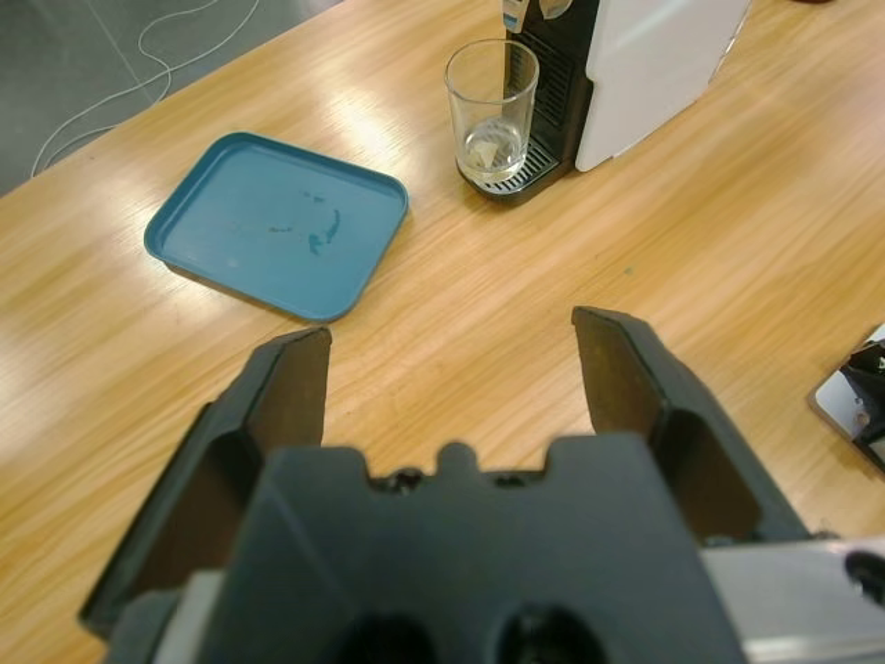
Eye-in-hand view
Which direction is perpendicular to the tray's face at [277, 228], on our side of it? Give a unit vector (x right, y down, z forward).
x=-0.09, y=-0.40, z=-0.91
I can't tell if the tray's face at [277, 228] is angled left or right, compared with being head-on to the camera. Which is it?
Left
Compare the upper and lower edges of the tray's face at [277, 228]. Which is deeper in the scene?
The upper edge
